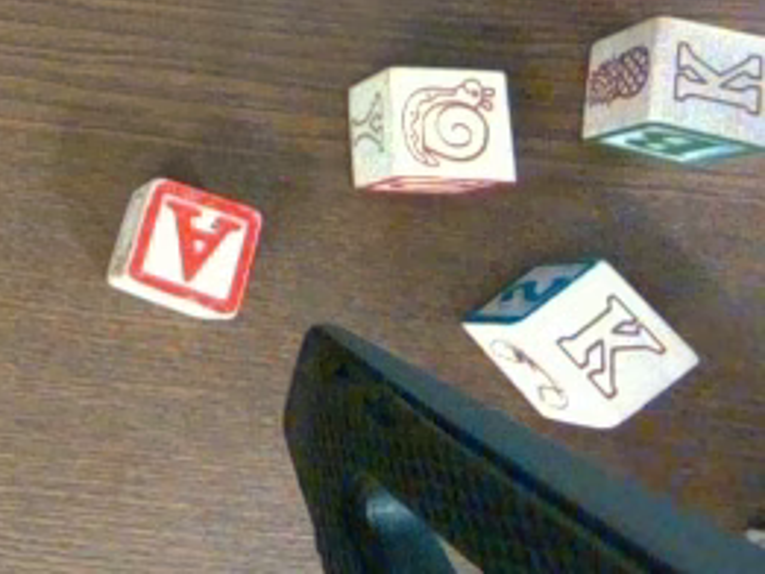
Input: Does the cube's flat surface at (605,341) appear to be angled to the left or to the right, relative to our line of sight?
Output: Right.
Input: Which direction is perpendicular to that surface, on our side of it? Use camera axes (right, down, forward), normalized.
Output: (0.36, -0.03, -0.93)
